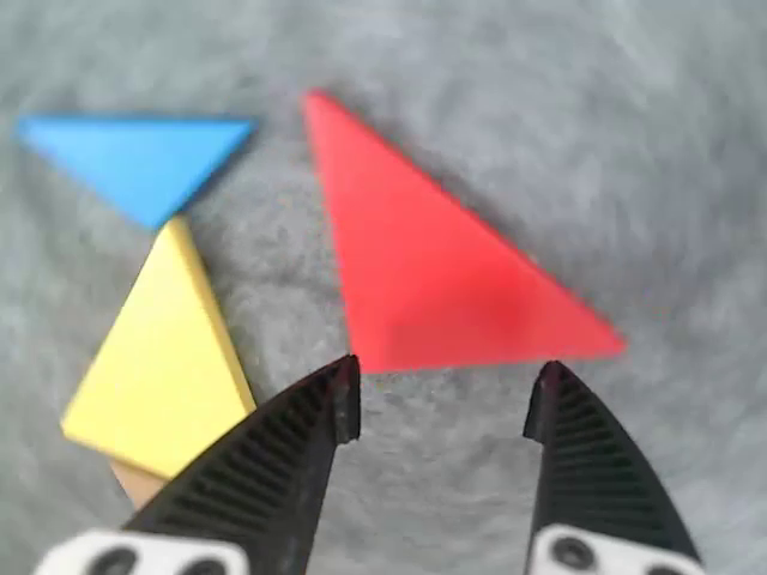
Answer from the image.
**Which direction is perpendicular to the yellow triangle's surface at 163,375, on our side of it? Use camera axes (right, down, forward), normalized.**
x=0.00, y=0.42, z=-0.91

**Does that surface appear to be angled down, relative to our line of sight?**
yes

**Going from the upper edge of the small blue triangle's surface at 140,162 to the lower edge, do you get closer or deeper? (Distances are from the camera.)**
deeper

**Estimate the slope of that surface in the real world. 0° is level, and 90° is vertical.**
3°

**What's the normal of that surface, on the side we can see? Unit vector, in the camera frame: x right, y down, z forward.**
x=-0.01, y=0.45, z=-0.89

